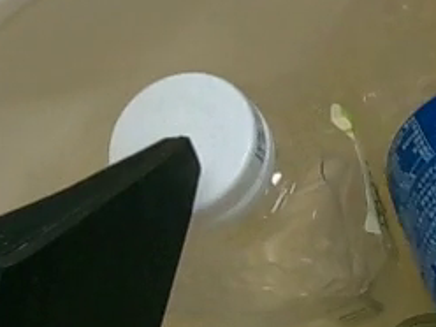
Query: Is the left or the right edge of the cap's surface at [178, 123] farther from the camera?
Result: The left edge.
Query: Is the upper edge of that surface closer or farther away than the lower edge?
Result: Farther away.
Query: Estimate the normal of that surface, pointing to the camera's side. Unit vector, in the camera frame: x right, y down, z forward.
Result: (-0.23, -0.35, -0.91)
